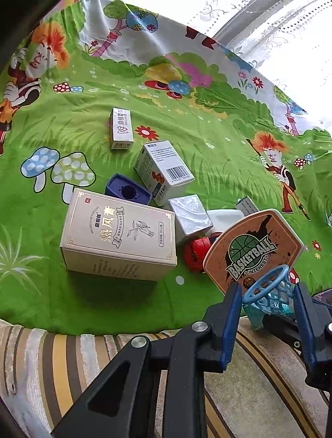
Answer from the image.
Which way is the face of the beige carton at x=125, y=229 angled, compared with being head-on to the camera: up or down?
Up

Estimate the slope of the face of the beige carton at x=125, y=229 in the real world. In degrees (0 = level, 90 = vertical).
2°

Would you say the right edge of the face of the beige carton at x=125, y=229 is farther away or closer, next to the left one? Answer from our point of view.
Farther away

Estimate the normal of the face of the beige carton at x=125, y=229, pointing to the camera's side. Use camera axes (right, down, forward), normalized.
[0.38, -0.49, -0.78]

